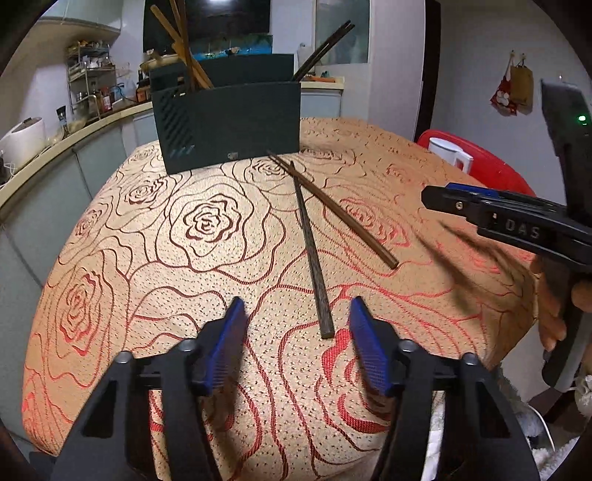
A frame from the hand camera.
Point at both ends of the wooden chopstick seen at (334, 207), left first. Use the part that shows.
(267, 151) and (397, 267)
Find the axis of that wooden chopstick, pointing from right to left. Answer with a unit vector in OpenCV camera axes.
x=-0.45, y=-0.59, z=0.67
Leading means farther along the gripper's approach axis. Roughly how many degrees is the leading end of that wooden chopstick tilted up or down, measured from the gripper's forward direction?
27° up
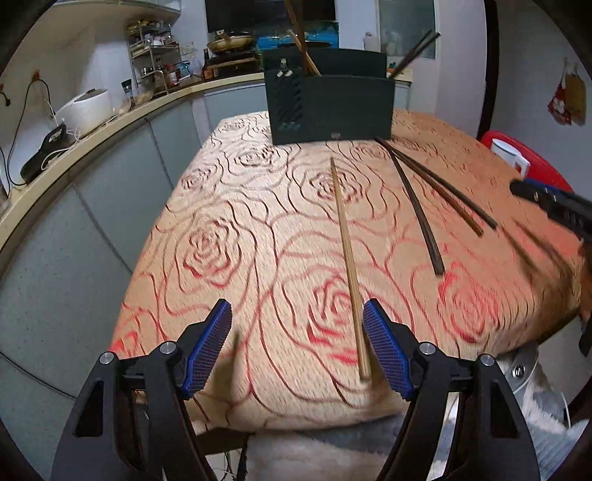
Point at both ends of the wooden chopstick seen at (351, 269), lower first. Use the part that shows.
(363, 380) and (329, 158)
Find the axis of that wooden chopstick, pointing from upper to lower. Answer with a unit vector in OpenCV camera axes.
x=-0.03, y=0.70, z=-0.72
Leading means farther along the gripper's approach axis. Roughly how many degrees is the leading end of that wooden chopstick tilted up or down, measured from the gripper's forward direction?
30° up
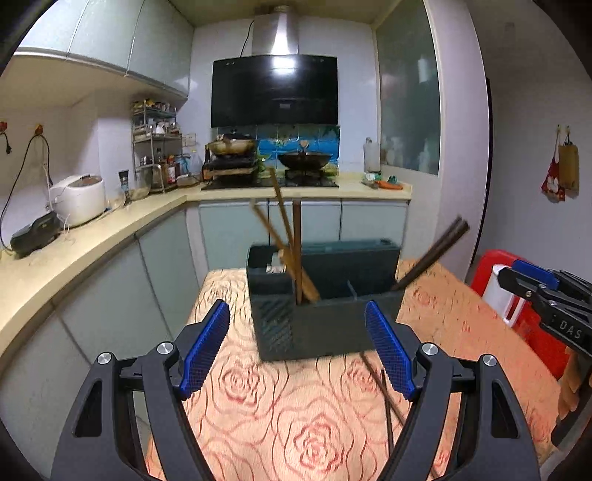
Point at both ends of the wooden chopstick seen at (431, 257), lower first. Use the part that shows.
(393, 292) and (465, 220)
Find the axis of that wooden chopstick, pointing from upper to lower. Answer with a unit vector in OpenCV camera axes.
x=-0.54, y=0.70, z=0.46
